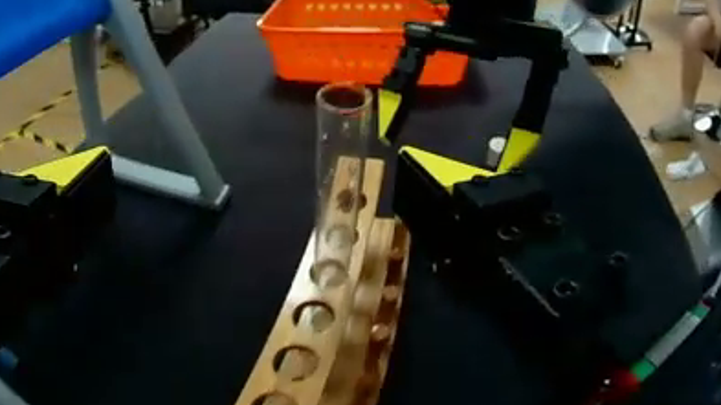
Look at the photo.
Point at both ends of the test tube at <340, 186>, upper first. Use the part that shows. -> <345, 83> and <331, 287>
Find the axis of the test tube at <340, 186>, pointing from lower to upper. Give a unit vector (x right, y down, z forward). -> [0.06, -0.63, -0.77]
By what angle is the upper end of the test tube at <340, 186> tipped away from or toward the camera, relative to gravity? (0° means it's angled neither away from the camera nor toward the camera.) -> 2 degrees toward the camera
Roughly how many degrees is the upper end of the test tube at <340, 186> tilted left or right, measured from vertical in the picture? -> 4 degrees right
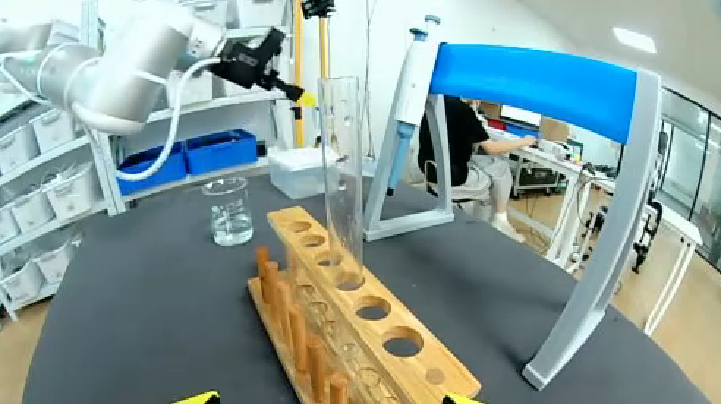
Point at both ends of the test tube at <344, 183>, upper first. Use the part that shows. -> <339, 77> and <347, 290>
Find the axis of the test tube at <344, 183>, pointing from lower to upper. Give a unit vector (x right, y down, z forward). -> [0.00, -0.92, -0.39]
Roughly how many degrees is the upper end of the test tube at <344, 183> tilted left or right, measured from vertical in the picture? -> 2 degrees left
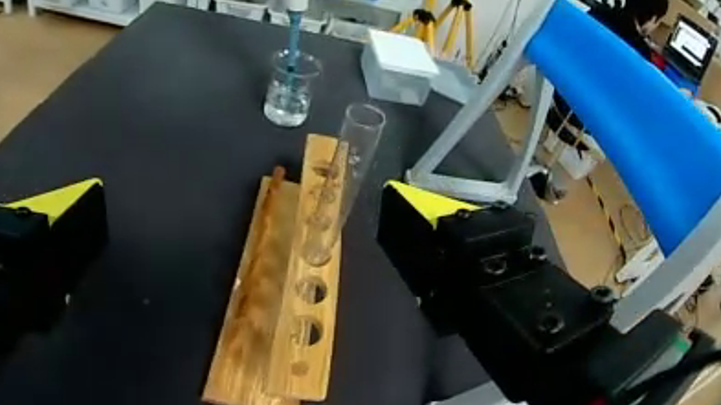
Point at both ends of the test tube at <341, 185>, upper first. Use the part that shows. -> <369, 104> and <309, 264>
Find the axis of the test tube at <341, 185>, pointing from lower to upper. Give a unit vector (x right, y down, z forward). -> [0.27, -0.63, -0.72]
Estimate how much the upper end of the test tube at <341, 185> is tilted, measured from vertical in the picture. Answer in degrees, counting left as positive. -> -21
